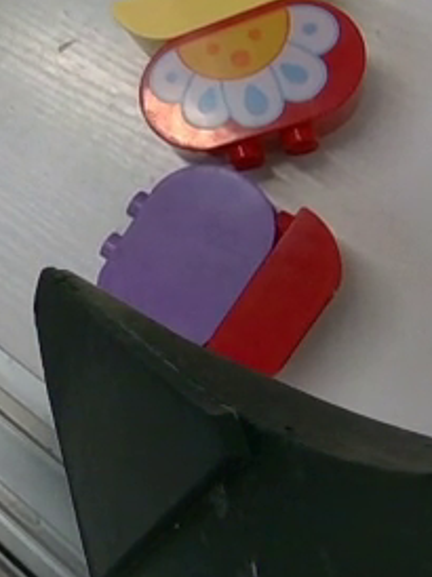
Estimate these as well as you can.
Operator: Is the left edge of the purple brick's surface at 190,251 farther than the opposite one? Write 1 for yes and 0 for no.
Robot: 1
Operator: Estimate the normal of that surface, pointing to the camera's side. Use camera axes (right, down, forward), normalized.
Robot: x=-0.14, y=-0.04, z=-0.99
